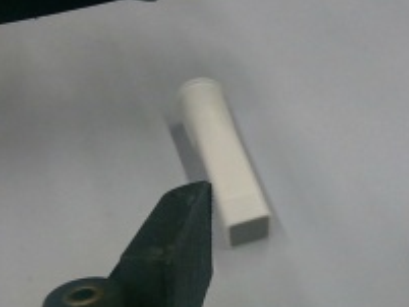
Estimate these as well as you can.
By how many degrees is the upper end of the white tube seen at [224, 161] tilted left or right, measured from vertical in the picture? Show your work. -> Ends: upper [191, 80]; lower [255, 240]
Result: 22 degrees left
